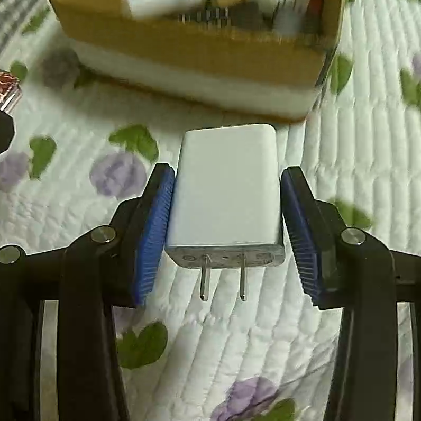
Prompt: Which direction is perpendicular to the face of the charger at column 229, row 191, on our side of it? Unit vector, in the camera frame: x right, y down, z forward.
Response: [-0.14, -0.49, -0.86]

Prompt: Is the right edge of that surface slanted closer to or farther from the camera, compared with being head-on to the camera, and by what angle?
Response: 7° closer

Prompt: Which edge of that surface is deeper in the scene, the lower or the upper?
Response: upper

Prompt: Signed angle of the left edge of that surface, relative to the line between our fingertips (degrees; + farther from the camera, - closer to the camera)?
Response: 6

